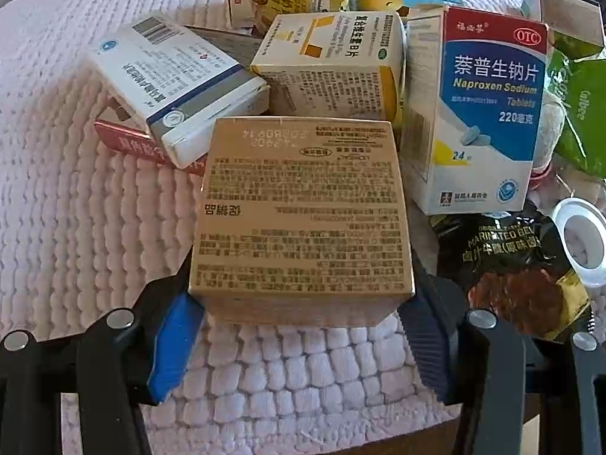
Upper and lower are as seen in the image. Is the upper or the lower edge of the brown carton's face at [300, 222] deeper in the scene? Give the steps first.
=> Normal (right, down, forward): [0.03, -0.39, -0.92]
Result: upper
